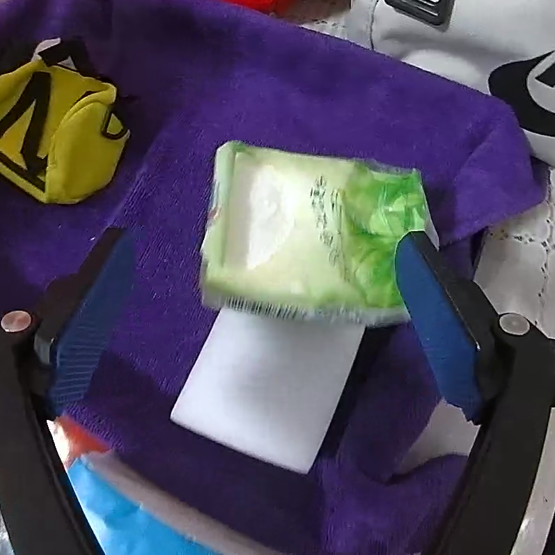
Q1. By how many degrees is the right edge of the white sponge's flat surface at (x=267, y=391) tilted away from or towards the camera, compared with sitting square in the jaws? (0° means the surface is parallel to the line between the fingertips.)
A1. 5 deg towards the camera

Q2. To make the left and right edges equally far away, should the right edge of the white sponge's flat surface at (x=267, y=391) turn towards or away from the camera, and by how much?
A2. turn it 5 deg away from the camera

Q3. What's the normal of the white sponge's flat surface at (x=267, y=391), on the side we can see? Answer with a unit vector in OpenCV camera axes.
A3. [-0.06, -0.30, -0.95]

